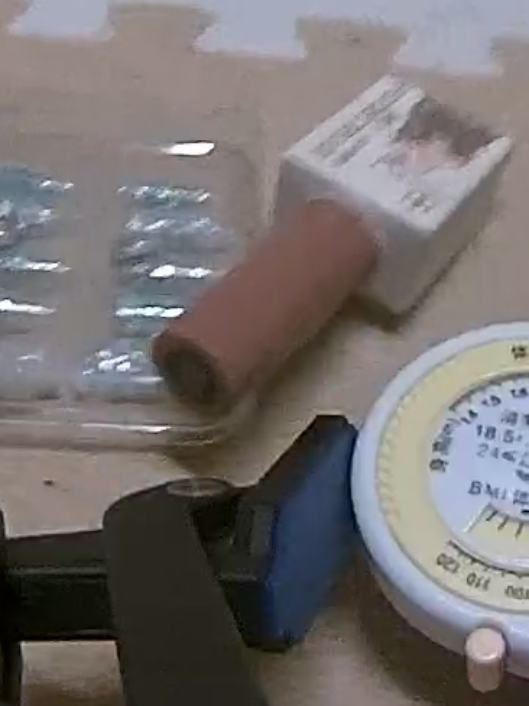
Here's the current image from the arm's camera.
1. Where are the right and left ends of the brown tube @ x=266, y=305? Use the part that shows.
x=359, y=217 and x=175, y=393
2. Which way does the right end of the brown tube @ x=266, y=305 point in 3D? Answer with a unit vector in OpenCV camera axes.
(0.56, -0.56, 0.61)
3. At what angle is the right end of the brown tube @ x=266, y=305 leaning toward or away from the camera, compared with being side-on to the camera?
40° away
